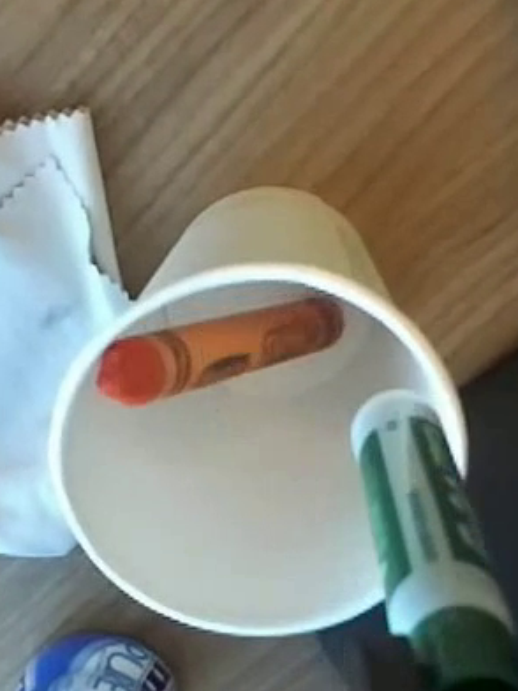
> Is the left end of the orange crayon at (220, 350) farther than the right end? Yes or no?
no
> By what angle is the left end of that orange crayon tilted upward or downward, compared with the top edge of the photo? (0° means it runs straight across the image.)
16 degrees downward
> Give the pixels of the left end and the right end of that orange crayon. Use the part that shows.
(98, 384) and (343, 315)
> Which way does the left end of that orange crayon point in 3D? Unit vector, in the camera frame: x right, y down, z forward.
[-0.64, 0.18, -0.75]
